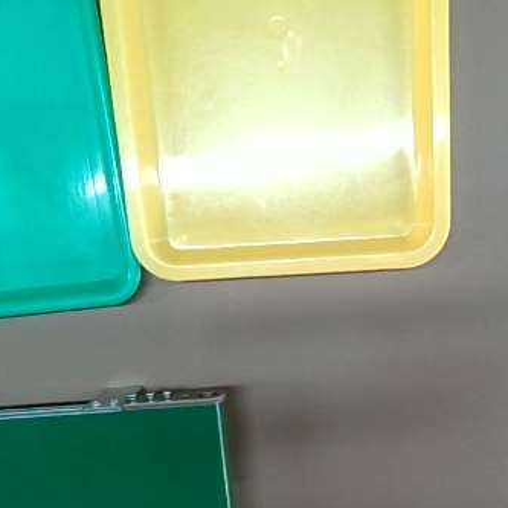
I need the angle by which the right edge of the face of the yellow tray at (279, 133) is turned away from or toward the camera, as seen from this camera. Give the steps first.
Normal (right, down, forward): [-0.11, 0.06, -0.99]
Result: 4° toward the camera
